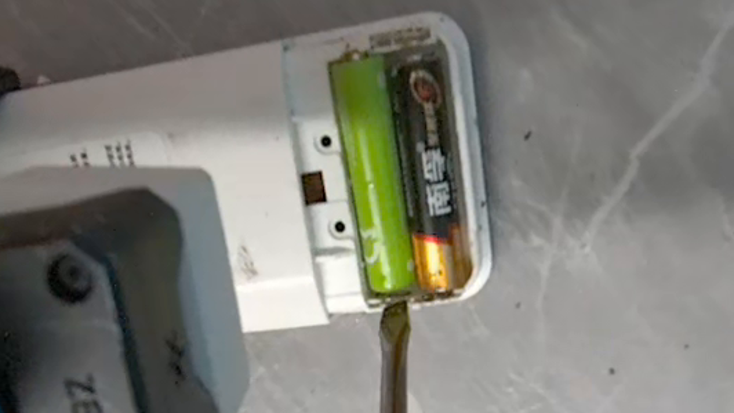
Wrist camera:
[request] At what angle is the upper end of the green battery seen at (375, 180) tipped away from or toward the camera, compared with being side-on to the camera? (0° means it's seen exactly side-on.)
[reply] Toward the camera by 3 degrees.
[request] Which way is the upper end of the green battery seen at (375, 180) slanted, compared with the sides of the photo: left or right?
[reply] Left.
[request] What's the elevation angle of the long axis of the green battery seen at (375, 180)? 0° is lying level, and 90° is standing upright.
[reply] 3 degrees.
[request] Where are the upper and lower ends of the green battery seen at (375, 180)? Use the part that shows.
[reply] (352, 55) and (396, 297)
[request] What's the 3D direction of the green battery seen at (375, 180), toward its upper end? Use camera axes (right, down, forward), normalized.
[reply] [-0.20, -0.98, -0.07]
